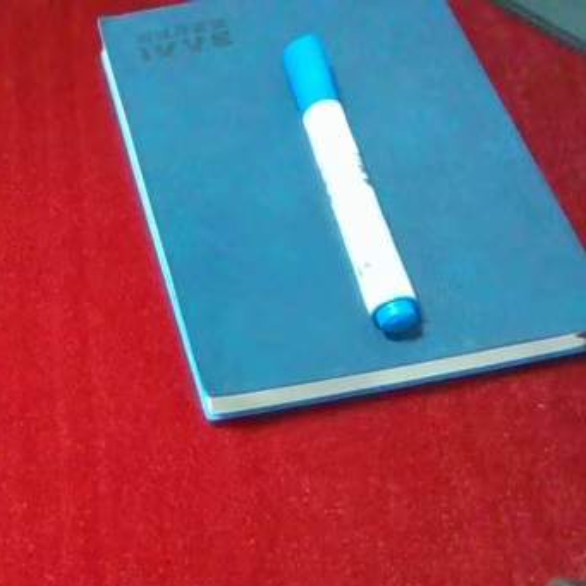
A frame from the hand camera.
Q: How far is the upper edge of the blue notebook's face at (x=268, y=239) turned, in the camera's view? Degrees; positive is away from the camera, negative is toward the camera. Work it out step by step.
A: Normal (right, down, forward): (0.13, -0.56, -0.82)
Result: 37
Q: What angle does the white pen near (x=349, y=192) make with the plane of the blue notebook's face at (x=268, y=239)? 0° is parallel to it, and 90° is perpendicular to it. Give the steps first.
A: Ends: upper (x=294, y=40); lower (x=403, y=339)
Axis, lower to upper (right, down, forward): (-0.26, -0.80, 0.53)
Other normal: (0.13, -0.56, -0.82)
Result: 1°
